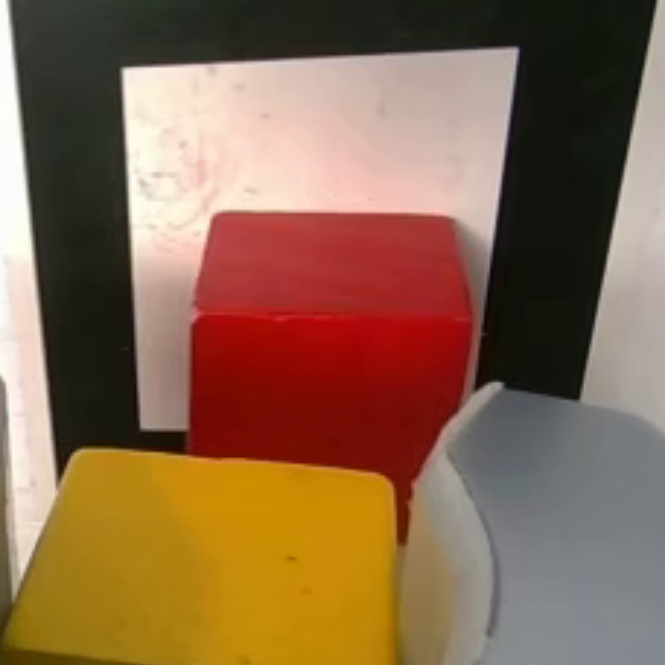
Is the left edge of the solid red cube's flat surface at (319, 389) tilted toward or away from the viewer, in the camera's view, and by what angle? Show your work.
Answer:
Normal (right, down, forward): (0.00, 0.44, -0.90)
Result: 0°
